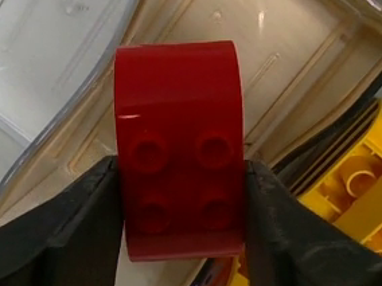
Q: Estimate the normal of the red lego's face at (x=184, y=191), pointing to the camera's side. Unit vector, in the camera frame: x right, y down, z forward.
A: (0.00, 0.32, -0.95)
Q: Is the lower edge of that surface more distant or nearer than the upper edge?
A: more distant
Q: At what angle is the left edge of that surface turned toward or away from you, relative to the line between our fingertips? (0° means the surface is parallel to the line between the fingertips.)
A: 2 degrees toward
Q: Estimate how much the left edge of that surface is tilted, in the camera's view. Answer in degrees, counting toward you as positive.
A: -1
